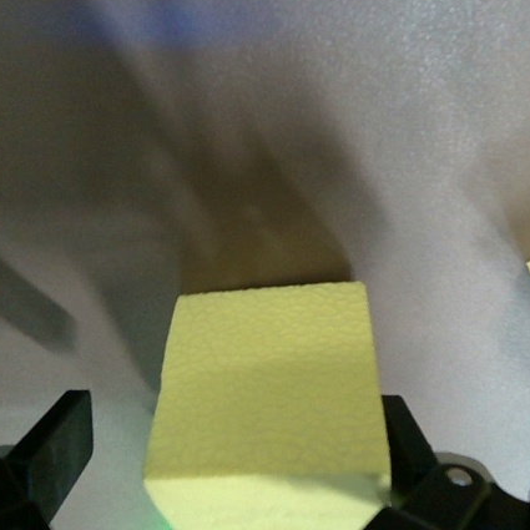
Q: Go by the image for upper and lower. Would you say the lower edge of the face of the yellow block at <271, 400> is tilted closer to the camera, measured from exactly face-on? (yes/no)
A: Yes
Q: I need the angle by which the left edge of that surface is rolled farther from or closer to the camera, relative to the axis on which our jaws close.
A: 7 deg farther from the camera
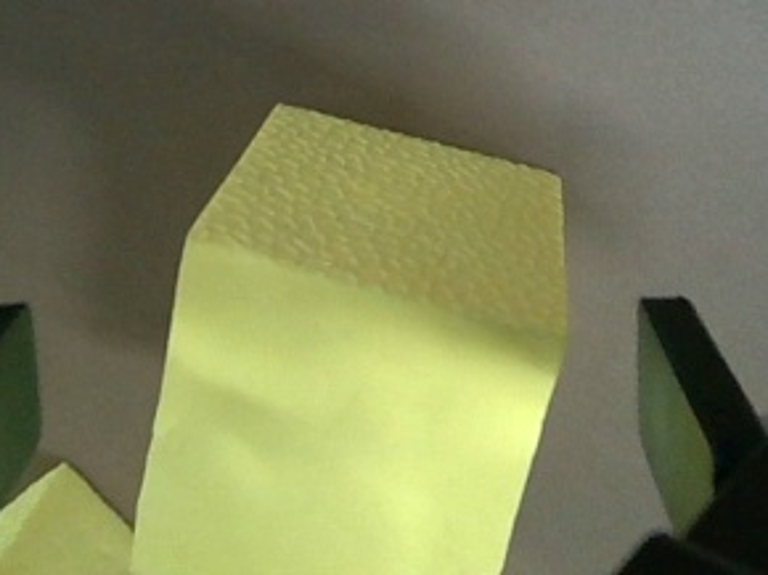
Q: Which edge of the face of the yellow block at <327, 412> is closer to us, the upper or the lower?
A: The upper edge
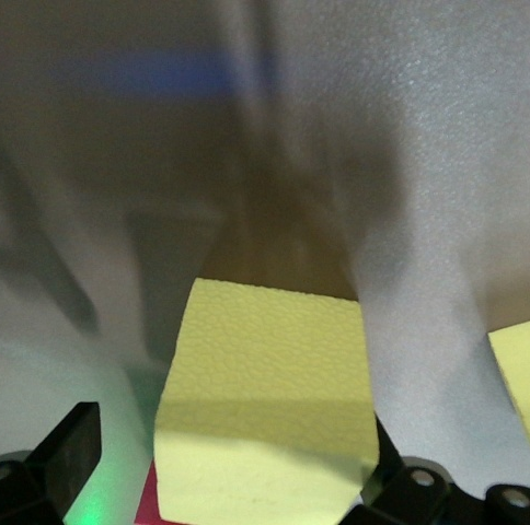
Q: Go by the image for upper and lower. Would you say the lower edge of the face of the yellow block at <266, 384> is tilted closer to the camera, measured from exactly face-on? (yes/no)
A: Yes
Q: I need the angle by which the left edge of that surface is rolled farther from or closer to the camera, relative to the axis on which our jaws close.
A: 6 deg closer to the camera
